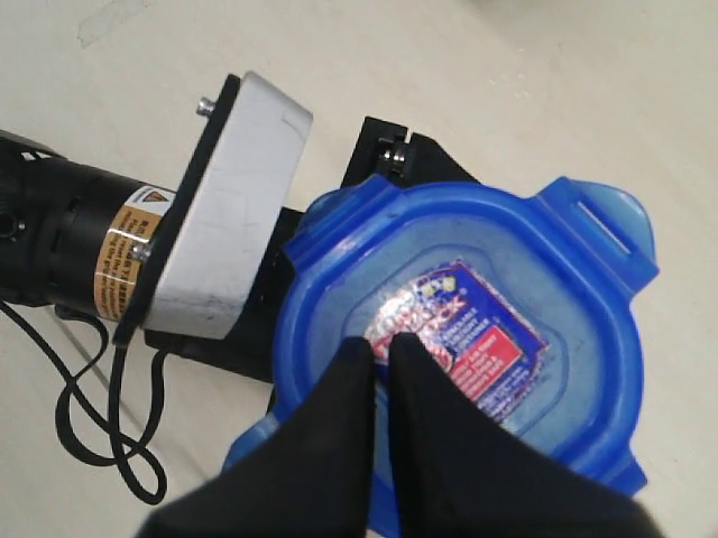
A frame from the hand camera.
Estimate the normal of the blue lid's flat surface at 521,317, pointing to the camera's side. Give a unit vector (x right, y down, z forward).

(-0.08, -0.22, -0.97)

